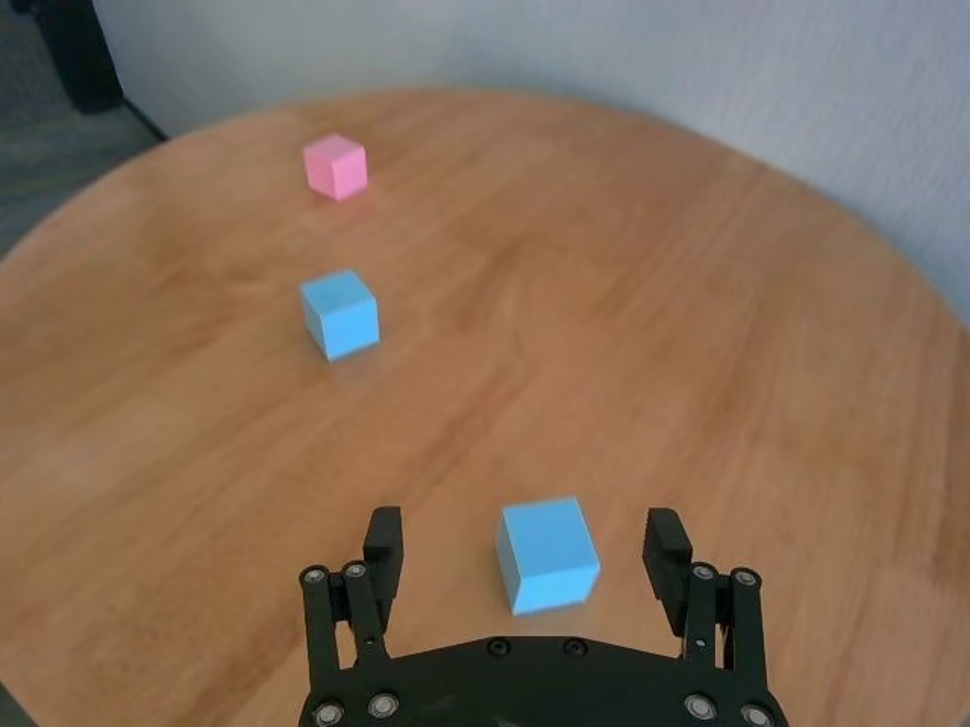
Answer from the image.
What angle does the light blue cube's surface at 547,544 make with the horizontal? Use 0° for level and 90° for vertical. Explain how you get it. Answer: Normal (right, down, forward): (0.08, -0.71, -0.70)
Up: (0.07, -0.70, -0.71)
Result: 1°
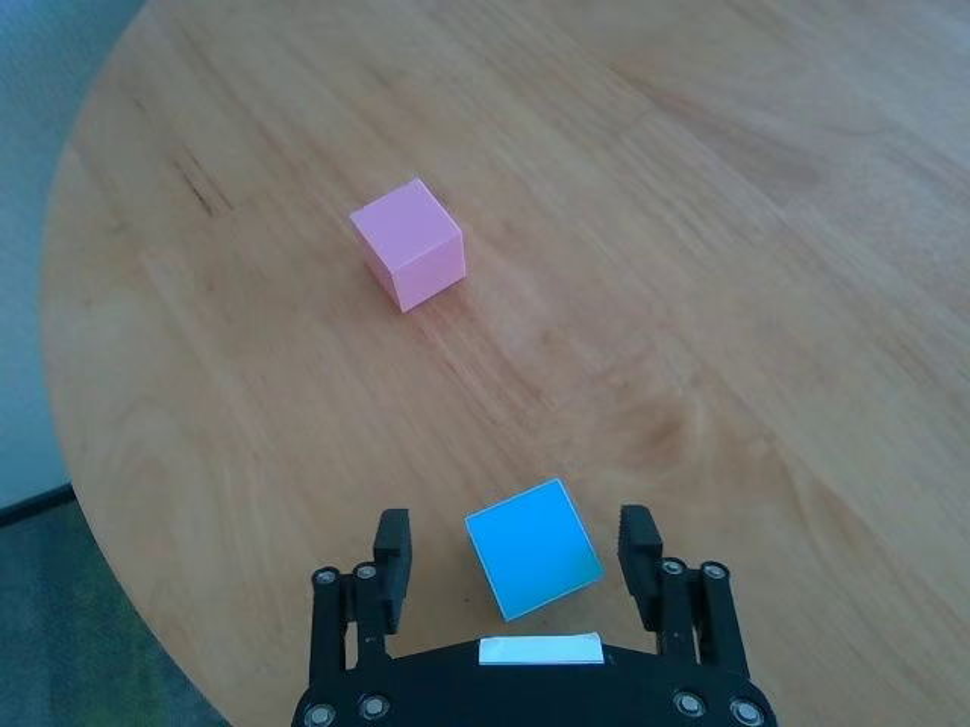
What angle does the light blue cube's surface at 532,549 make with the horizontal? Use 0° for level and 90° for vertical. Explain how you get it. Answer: Normal (right, down, forward): (-0.04, -0.42, -0.91)
Up: (-0.03, -0.41, -0.91)
Result: 1°
